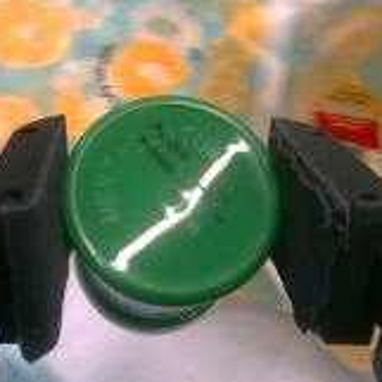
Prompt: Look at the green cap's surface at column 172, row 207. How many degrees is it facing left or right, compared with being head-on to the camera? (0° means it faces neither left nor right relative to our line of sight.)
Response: right by 7°

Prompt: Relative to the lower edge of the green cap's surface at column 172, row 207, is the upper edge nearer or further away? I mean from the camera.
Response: further away

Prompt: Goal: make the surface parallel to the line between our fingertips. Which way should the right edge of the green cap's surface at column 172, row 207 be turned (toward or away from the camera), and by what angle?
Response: turn it toward the camera by 3°

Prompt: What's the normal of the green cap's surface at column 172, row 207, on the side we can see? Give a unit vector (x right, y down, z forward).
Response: [0.15, -0.39, -0.91]

